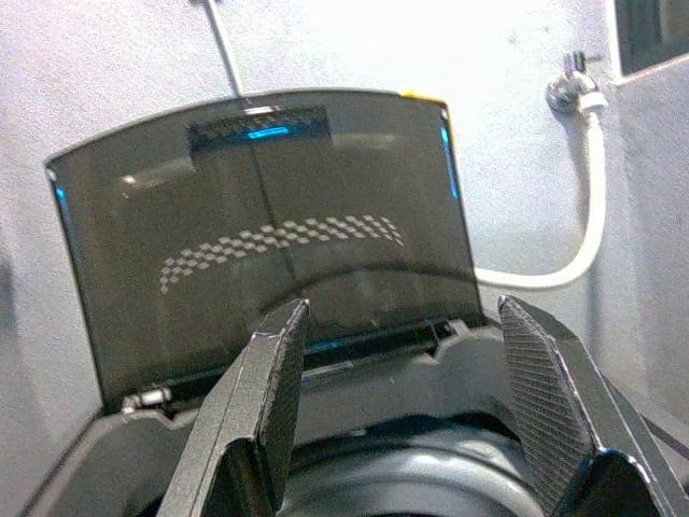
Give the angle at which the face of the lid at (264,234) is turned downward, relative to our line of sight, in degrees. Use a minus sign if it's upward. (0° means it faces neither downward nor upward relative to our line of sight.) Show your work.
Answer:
Normal (right, down, forward): x=0.16, y=0.11, z=-0.98
Result: 3
